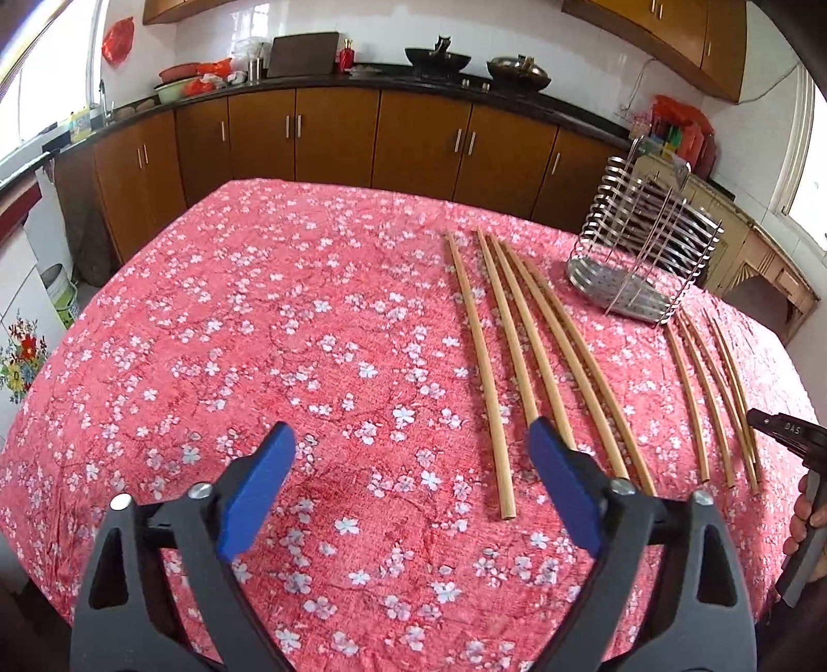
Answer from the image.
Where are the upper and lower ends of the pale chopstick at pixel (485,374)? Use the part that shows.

(450,231) and (511,518)

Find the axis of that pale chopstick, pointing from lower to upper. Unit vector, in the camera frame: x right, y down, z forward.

(-0.03, -0.73, 0.68)

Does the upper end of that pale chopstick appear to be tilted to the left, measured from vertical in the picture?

yes

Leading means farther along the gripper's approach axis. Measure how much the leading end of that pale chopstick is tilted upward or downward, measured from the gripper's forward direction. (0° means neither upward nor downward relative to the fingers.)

upward by 31 degrees

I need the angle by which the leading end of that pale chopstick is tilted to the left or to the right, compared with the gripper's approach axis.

to the left by 2 degrees

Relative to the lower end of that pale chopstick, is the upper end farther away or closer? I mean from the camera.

farther away

